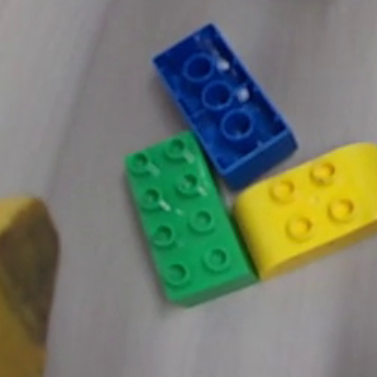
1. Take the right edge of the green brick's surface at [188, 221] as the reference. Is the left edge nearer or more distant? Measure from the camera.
more distant
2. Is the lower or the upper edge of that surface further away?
the upper edge
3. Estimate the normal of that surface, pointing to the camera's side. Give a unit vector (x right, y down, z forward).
[-0.36, -0.31, -0.88]
